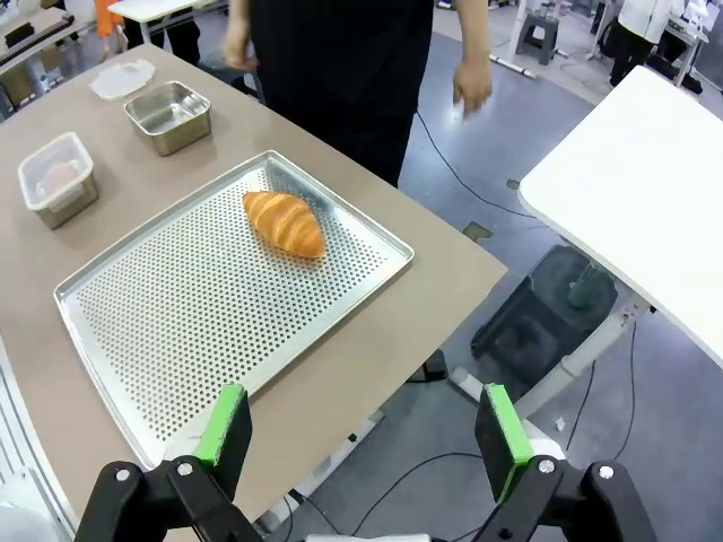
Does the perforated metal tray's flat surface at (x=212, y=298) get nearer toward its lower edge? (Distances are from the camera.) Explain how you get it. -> Normal (right, down, forward): [0.05, -0.60, -0.80]
Result: yes
